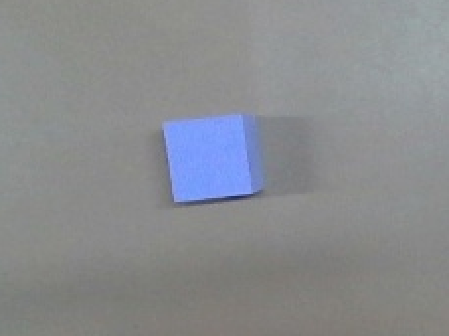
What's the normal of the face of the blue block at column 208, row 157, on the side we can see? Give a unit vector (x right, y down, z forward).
x=-0.19, y=-0.01, z=-0.98
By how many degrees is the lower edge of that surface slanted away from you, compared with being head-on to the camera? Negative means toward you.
-1
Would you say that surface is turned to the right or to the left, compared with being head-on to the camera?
Left
